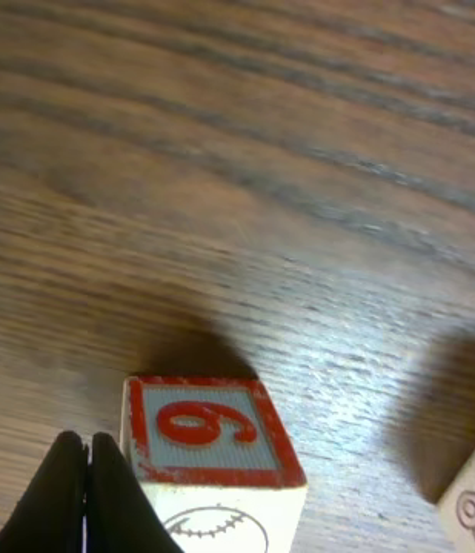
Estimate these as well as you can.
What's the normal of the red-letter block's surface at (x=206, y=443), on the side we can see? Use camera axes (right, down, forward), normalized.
x=0.19, y=-0.85, z=-0.48
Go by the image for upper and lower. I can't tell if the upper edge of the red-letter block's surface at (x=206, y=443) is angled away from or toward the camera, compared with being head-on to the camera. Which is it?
Away.
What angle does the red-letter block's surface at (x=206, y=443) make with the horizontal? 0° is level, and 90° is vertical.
83 degrees.
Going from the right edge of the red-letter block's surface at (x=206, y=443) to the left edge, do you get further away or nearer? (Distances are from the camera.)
Nearer.
